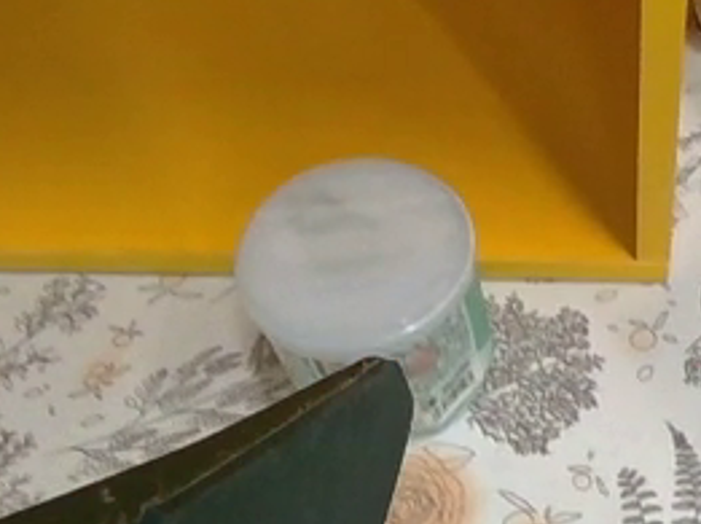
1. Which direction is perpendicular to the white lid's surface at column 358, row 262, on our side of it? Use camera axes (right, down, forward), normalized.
x=-0.19, y=-0.52, z=-0.83
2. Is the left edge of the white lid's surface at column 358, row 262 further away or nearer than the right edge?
Further away.
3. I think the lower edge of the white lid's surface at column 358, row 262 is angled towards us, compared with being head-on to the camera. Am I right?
Yes.
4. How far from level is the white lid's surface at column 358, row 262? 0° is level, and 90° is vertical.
1 deg.
